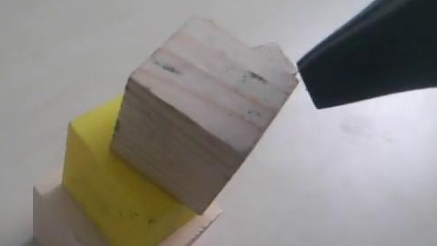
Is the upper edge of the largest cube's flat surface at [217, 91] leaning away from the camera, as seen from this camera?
yes

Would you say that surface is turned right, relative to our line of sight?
yes

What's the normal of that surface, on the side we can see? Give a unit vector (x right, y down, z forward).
(0.35, -0.58, -0.74)

